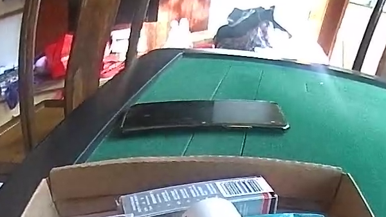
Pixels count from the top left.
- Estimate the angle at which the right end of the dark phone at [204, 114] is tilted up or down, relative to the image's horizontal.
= up by 2°
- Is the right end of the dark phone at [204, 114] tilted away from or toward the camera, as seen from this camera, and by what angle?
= away from the camera by 6°
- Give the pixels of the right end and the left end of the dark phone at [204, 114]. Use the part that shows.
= [289, 115] and [119, 121]
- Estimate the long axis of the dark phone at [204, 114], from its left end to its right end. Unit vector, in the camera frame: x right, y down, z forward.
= [1.00, 0.00, 0.07]
